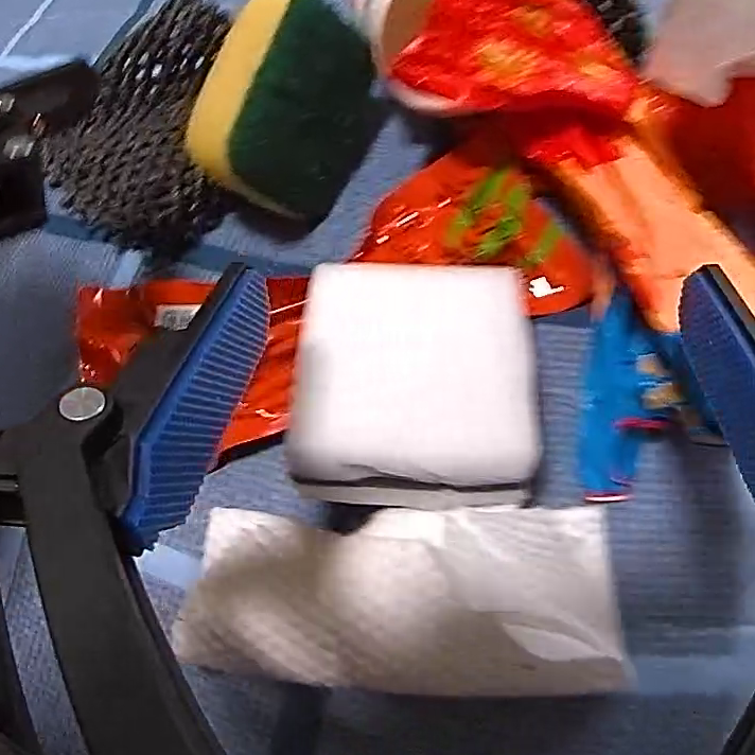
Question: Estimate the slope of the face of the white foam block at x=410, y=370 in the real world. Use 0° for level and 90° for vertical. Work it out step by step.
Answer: Normal (right, down, forward): x=-0.04, y=-0.49, z=-0.87
Up: x=-0.22, y=-0.42, z=-0.88
Result: 11 deg

